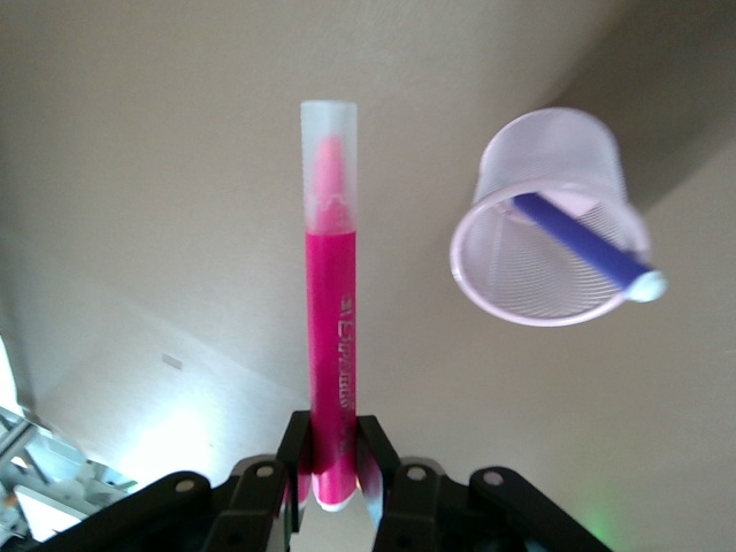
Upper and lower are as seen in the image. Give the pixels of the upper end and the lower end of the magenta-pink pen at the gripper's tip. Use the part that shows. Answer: <327, 101> and <335, 511>
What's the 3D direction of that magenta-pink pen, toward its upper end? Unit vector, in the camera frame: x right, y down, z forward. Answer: (0.01, -0.96, -0.28)
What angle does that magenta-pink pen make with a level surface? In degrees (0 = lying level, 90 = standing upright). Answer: 25°
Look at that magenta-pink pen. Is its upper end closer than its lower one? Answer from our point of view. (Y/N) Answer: Y
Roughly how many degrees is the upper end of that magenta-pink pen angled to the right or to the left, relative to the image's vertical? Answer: left by 1°
